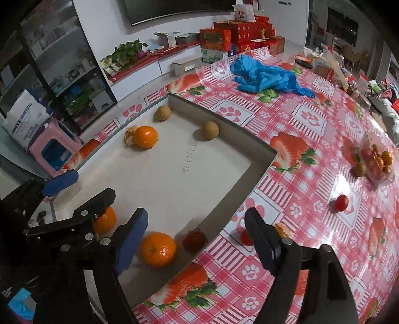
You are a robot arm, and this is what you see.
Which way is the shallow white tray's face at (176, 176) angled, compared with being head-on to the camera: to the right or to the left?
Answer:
to the left
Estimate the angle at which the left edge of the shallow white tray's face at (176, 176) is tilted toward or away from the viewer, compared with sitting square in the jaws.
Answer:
7° away from the viewer
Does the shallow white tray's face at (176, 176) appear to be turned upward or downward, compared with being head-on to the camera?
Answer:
upward
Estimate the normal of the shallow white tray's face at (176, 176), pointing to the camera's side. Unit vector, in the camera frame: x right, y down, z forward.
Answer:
[-0.10, -0.53, -0.85]
